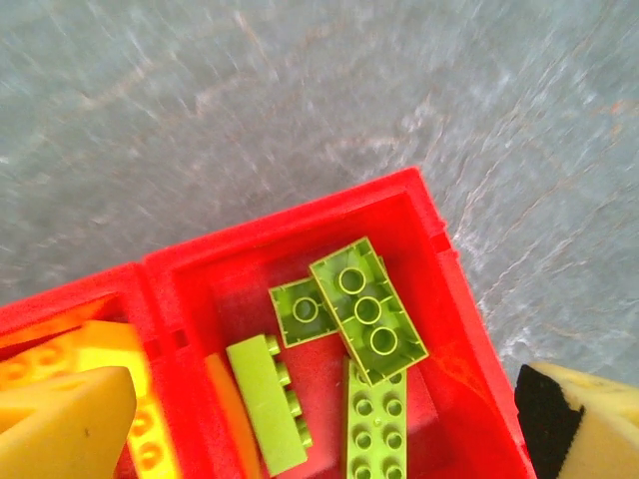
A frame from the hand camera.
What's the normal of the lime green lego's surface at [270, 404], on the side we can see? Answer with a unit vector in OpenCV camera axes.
x=0.10, y=-0.15, z=-0.98
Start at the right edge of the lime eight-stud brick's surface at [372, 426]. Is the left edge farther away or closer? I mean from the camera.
closer
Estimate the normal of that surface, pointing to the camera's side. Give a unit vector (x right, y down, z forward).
x=0.12, y=-0.17, z=-0.98
